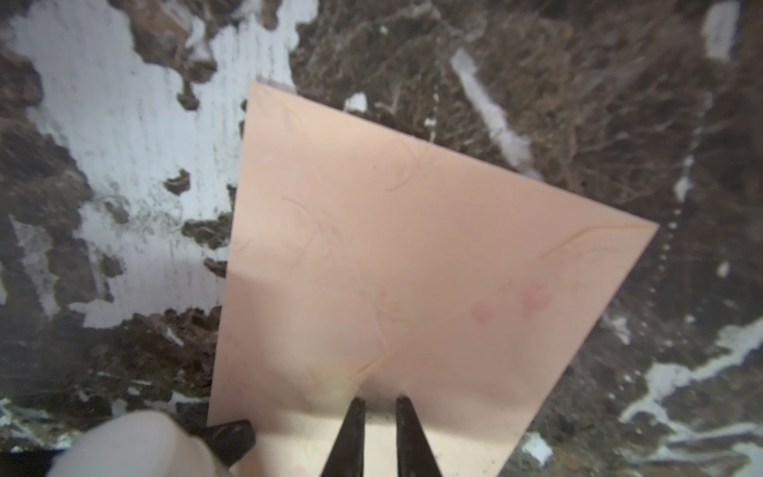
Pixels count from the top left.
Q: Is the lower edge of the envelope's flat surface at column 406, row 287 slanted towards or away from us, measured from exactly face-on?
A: away
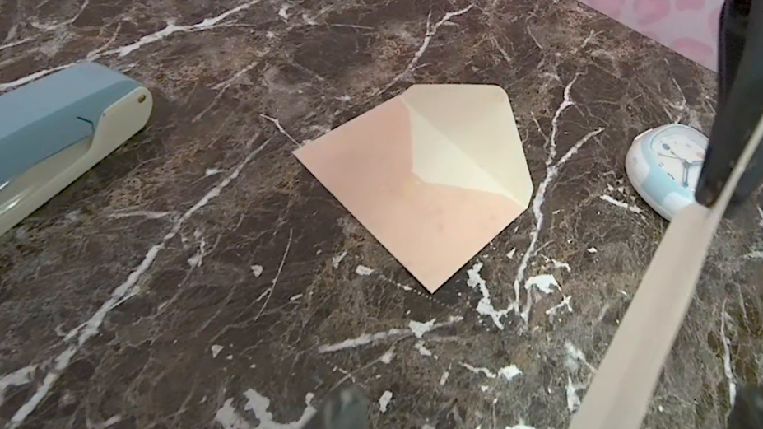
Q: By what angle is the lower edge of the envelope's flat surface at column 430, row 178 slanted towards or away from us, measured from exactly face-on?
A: 41 degrees towards
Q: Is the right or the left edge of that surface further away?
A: right
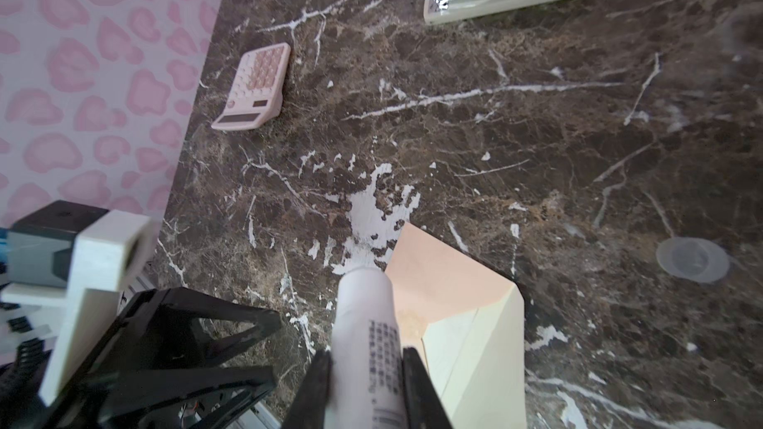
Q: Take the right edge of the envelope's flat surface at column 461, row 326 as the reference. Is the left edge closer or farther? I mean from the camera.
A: farther
